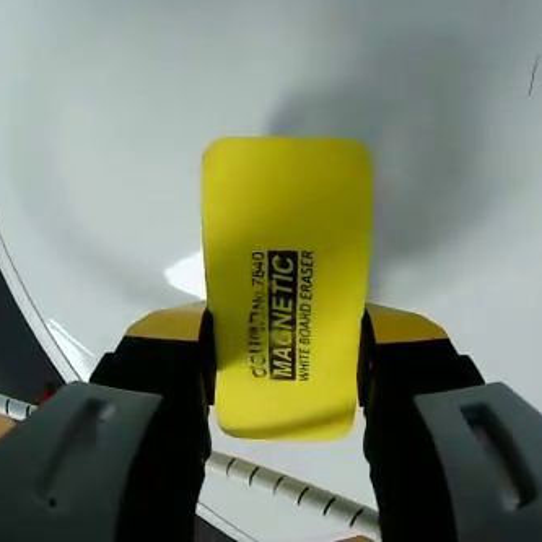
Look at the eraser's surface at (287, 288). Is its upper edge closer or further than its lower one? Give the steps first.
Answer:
Normal (right, down, forward): (-0.06, 0.29, -0.95)
Result: closer
